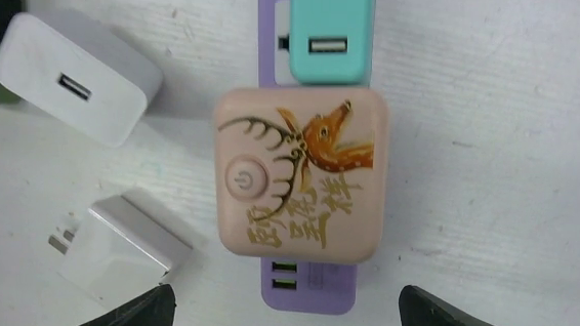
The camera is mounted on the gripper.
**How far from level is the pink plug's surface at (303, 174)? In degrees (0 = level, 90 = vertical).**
1 degree

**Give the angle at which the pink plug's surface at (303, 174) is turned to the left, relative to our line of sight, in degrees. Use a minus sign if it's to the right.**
10

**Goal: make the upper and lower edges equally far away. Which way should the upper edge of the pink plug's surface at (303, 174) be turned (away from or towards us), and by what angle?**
turn it 8 degrees away from us

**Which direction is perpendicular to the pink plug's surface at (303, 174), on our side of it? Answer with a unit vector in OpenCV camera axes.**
[-0.20, 0.11, -0.97]

